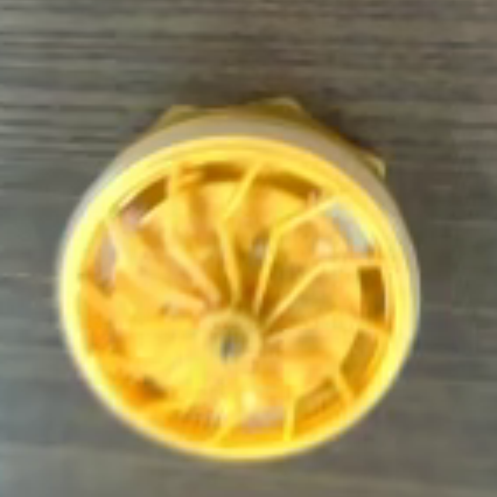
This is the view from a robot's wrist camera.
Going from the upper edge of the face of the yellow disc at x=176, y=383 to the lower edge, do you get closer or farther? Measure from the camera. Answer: Farther.
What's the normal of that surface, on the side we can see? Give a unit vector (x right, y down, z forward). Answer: [-0.06, 0.35, -0.94]
